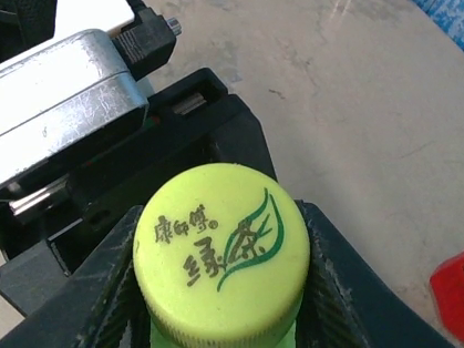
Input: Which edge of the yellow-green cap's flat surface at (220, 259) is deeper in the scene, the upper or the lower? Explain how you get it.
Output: Normal (right, down, forward): x=0.08, y=-0.50, z=-0.86
Result: the upper edge
